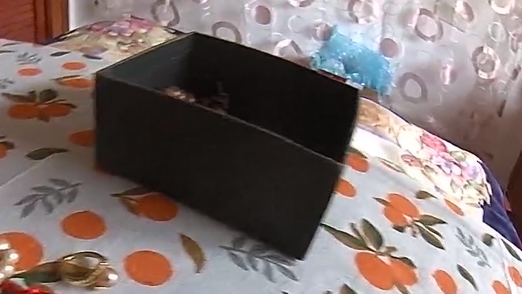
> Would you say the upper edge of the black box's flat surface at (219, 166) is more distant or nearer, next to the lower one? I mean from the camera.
Nearer
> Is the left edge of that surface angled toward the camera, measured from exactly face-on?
No
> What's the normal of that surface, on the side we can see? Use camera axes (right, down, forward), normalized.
(-0.29, 0.39, -0.87)
